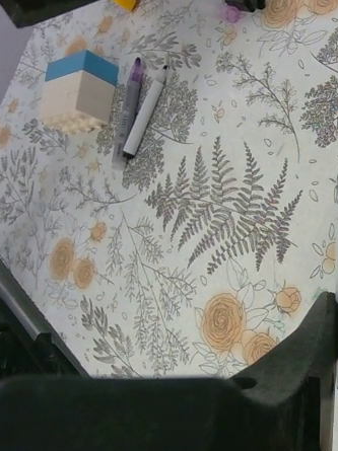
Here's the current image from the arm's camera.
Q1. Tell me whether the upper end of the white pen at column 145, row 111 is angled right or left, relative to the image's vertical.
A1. right

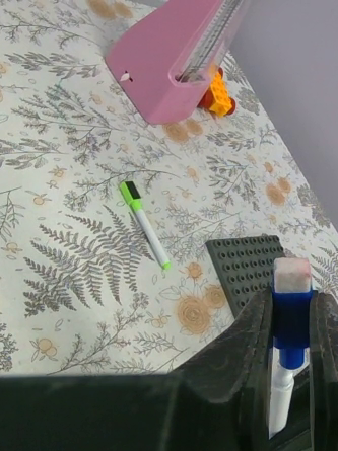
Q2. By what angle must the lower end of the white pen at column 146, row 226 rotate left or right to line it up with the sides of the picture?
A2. turn it 27° left

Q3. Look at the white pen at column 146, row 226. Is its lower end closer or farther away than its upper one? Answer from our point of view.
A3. closer

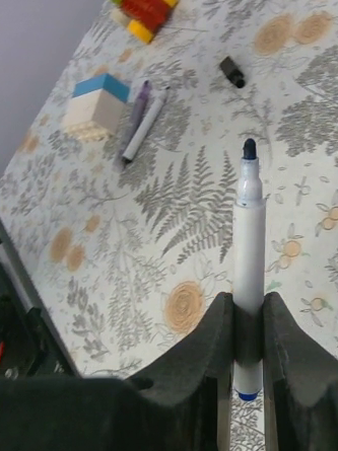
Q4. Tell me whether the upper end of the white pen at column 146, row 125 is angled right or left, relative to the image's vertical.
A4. right

